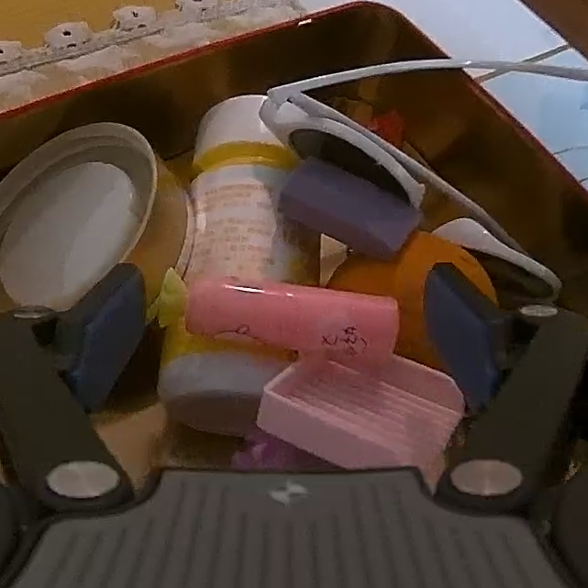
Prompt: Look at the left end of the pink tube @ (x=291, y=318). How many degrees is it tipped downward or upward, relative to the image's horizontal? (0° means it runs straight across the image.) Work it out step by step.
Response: Ends: left (x=185, y=301); right (x=397, y=332)
Result: 8 degrees up

